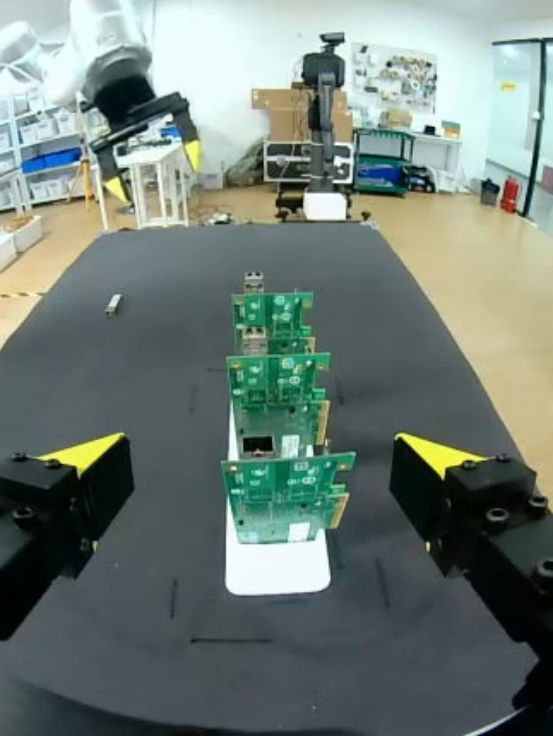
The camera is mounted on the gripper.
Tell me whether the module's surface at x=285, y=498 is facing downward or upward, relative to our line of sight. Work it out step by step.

Normal (right, down, forward): (0.03, 0.67, -0.74)
Result: Downward

